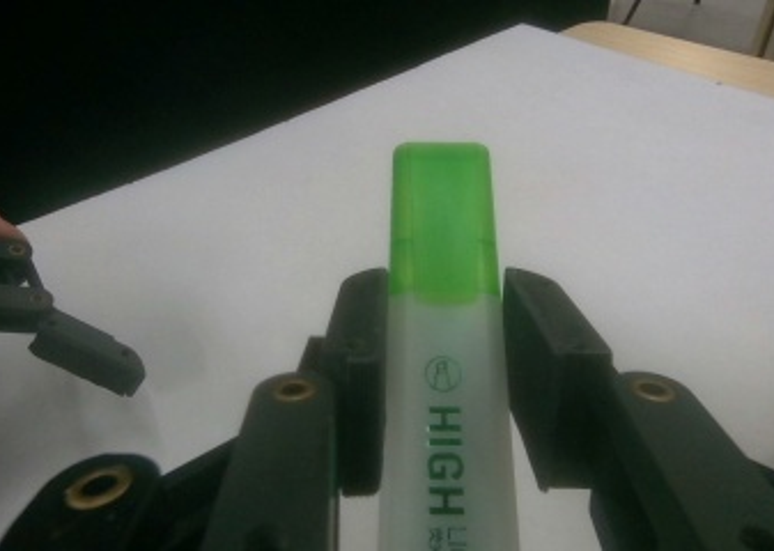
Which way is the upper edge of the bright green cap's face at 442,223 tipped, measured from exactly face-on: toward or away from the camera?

away from the camera

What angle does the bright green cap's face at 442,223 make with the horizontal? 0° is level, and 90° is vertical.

23 degrees

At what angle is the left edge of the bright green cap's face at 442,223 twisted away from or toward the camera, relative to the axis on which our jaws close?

away from the camera by 4 degrees

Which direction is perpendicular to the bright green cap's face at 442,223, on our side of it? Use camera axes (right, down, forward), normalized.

x=-0.09, y=-0.38, z=-0.92

